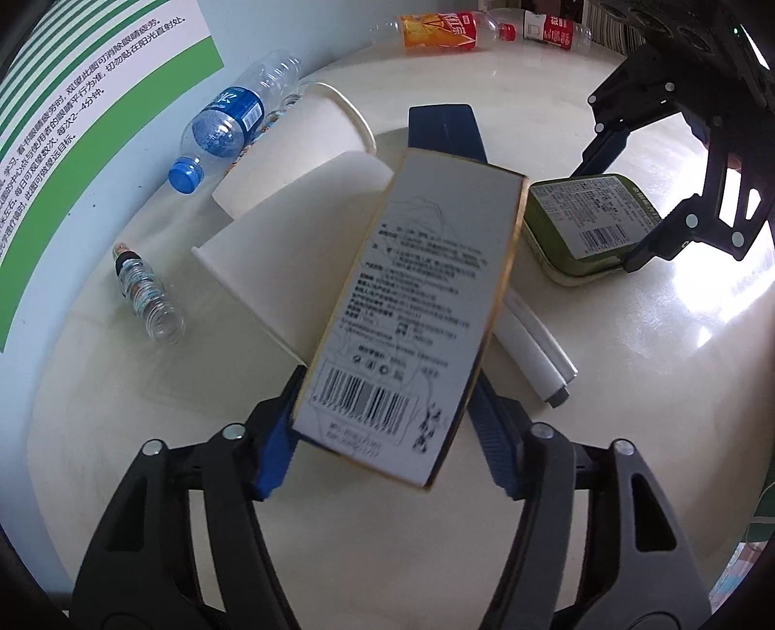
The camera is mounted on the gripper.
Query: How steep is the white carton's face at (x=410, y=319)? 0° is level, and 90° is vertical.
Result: 14 degrees
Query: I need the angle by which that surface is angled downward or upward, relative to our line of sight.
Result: 8 degrees up
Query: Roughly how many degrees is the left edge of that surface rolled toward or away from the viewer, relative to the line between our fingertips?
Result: 11 degrees away
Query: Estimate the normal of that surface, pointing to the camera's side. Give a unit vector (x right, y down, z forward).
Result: x=-0.18, y=-0.16, z=-0.97
